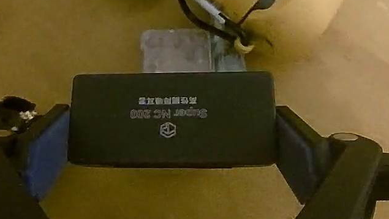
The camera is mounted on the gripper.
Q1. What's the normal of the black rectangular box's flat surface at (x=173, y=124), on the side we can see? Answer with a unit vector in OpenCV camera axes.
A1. (-0.04, -0.30, -0.95)

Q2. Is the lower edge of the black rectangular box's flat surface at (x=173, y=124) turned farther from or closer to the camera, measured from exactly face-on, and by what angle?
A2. closer by 16 degrees

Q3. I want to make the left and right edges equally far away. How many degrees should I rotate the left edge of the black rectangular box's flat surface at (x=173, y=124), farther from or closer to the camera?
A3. turn it closer to the camera by 5 degrees

